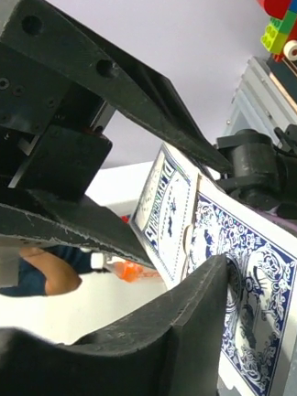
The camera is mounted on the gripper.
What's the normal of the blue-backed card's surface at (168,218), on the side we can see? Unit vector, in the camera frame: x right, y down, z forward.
x=-0.95, y=-0.07, z=-0.32
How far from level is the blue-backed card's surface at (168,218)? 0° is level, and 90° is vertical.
2°
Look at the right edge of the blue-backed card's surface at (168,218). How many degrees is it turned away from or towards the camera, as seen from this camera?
69° towards
